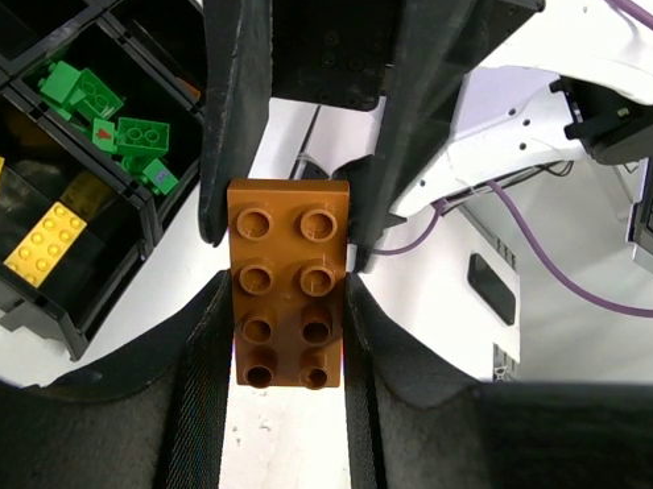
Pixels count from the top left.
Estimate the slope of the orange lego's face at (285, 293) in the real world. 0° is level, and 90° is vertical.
58 degrees
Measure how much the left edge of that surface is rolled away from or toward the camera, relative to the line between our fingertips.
1 degree toward
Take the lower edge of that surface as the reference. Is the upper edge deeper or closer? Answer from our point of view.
Closer
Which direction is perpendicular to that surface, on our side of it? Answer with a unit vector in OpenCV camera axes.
[0.04, 0.36, -0.93]
